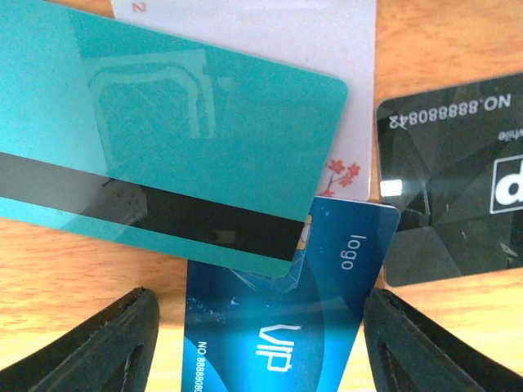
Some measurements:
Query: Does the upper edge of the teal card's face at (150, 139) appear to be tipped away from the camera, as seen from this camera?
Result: No
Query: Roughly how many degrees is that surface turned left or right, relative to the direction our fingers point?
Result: 0°
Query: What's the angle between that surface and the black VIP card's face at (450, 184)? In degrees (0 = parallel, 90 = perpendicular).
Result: 0°
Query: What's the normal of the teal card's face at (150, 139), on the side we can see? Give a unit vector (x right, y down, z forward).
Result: (-0.01, 0.39, -0.92)
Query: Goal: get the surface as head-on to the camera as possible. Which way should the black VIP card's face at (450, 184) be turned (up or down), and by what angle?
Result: Turn it up by 25°
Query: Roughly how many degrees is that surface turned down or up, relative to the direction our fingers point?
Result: Up by 3°
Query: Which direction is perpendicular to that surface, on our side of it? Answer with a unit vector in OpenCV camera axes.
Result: (0.00, 0.39, -0.92)
